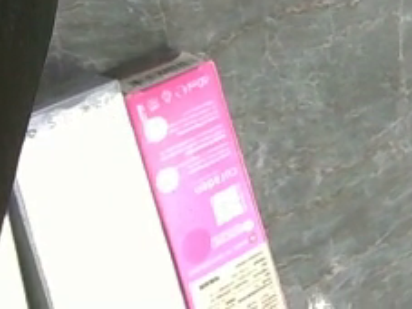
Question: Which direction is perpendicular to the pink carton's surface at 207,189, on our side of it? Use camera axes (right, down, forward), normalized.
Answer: x=0.42, y=0.16, z=-0.89

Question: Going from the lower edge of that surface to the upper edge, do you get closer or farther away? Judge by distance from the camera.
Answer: closer

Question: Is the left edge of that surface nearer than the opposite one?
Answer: yes

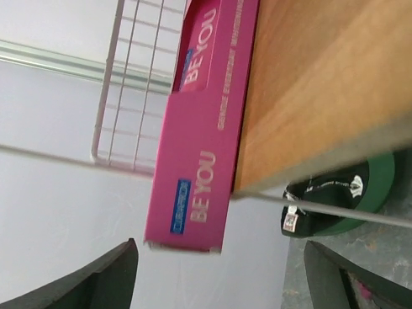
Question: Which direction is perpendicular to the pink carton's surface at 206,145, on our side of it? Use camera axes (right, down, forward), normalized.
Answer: x=-0.01, y=-0.27, z=-0.96

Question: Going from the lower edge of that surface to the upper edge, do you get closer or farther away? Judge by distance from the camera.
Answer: farther away

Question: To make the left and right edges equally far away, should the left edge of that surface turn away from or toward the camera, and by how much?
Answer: 0 degrees

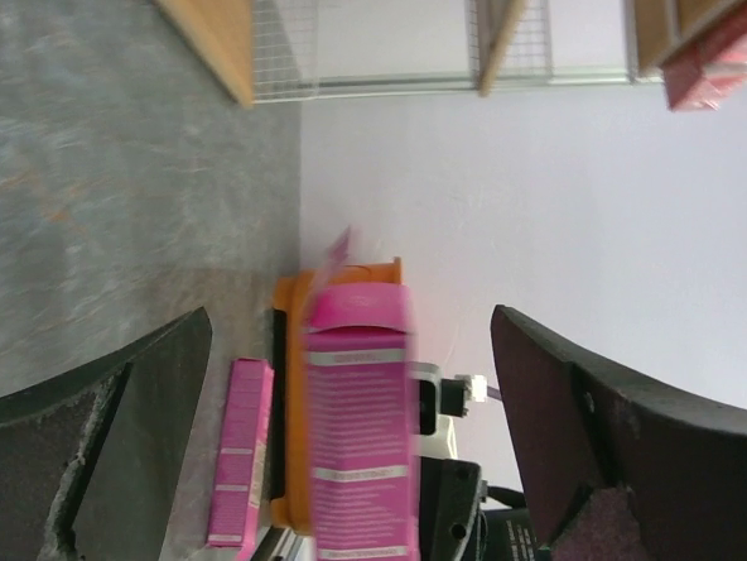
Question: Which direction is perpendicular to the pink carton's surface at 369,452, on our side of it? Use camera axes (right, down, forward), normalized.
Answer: x=0.04, y=0.31, z=-0.95

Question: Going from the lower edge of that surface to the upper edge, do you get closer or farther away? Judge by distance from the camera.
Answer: closer

